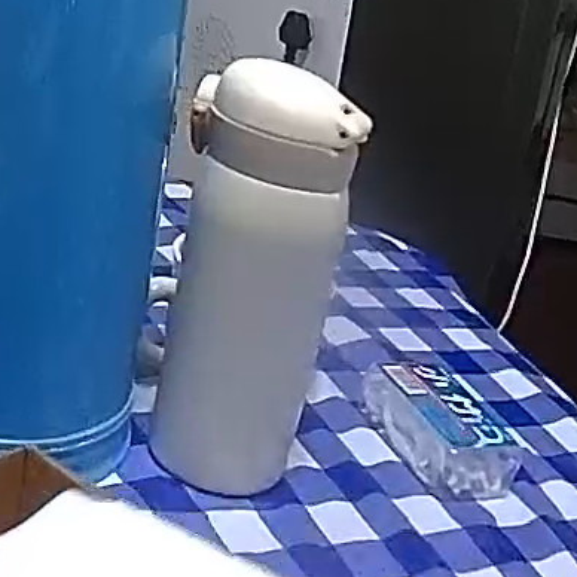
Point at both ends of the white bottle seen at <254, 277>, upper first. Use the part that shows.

<278, 61> and <218, 493>

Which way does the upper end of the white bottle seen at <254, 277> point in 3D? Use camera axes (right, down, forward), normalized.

(0.18, -0.92, -0.36)

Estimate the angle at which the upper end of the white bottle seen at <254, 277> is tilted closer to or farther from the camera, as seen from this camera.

22° closer to the camera

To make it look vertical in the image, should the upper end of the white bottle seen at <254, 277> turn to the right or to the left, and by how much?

turn it 8° to the left

